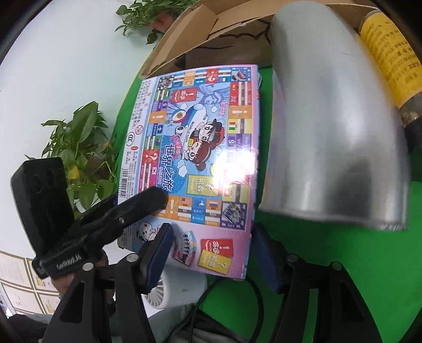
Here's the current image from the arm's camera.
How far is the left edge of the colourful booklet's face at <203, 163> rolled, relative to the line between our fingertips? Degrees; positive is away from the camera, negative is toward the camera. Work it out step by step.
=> Normal (right, down, forward): x=-0.28, y=-0.14, z=-0.95
Line between the fingertips: x=1.00, y=0.00, z=0.00
Result: 16
